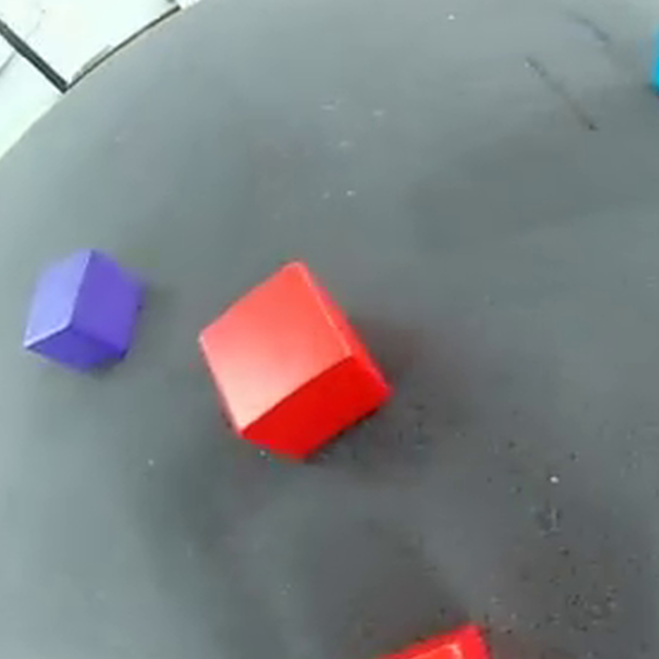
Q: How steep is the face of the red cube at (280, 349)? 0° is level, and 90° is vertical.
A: 3 degrees
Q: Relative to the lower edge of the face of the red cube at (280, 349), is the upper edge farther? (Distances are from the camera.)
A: yes
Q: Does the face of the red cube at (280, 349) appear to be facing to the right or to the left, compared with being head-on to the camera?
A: left
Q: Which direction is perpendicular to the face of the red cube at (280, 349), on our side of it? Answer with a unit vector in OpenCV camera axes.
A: [-0.32, -0.42, -0.85]
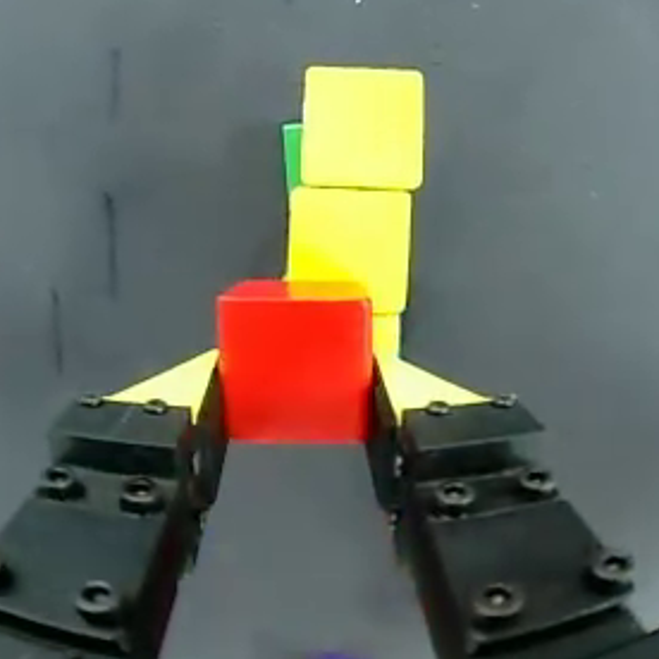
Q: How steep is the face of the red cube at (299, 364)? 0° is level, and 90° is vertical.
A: 13 degrees
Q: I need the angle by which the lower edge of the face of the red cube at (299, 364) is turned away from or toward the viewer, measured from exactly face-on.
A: 4 degrees away
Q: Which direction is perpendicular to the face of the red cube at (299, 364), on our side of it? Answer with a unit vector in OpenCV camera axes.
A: [0.02, 0.00, -1.00]
